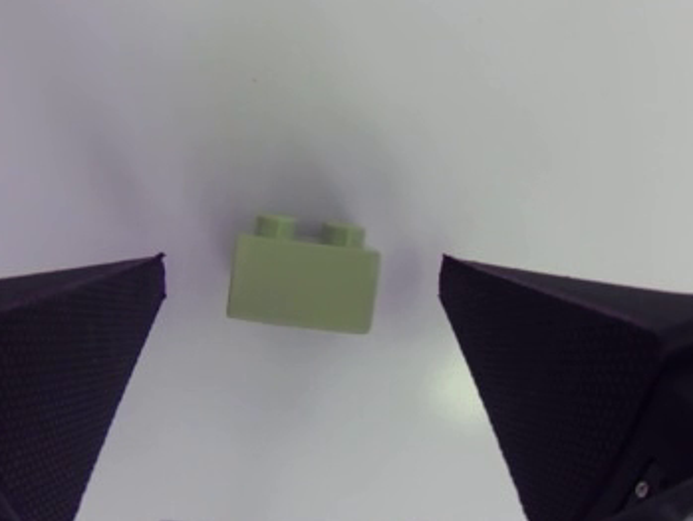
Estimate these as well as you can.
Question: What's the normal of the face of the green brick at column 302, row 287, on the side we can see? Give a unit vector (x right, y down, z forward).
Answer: x=0.08, y=0.10, z=-0.99

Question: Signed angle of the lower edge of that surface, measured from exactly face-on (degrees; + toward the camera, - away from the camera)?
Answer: -9

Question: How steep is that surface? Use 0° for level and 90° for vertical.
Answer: 1 degree

